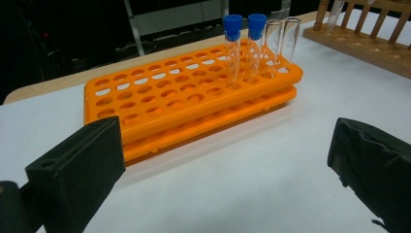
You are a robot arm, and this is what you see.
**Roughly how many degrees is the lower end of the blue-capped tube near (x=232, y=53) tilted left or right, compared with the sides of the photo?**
1° right

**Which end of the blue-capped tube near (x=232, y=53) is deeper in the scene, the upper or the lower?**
the lower end

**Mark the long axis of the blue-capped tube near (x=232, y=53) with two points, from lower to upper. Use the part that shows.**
(x=233, y=87) and (x=232, y=14)

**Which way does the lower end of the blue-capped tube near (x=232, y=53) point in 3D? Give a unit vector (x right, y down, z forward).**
(0.10, 0.70, 0.71)

